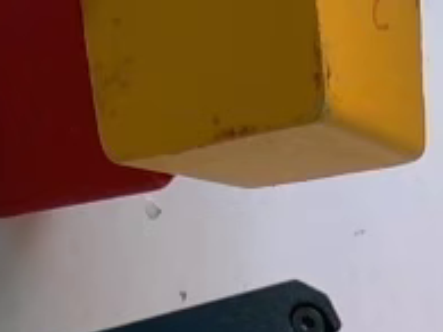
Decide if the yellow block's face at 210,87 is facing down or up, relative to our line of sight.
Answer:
up
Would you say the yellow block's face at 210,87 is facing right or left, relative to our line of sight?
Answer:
left
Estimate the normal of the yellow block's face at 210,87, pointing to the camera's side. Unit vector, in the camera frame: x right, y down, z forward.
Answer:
x=-0.49, y=-0.12, z=-0.87
